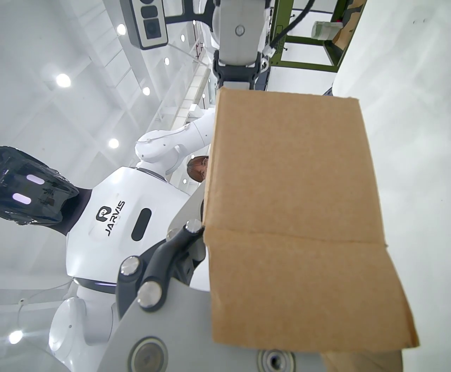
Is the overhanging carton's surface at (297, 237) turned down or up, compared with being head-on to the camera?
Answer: up
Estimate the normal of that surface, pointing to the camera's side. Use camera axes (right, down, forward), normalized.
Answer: [-0.02, -0.44, -0.90]
